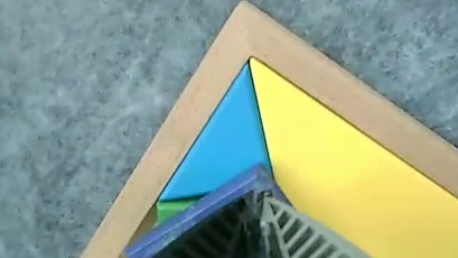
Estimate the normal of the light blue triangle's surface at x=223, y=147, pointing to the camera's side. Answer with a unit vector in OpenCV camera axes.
[-0.17, 0.32, -0.93]
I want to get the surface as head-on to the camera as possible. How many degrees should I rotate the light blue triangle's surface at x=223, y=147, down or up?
turn it up by 21°
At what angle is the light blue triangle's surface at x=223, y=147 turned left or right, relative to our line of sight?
left by 11°
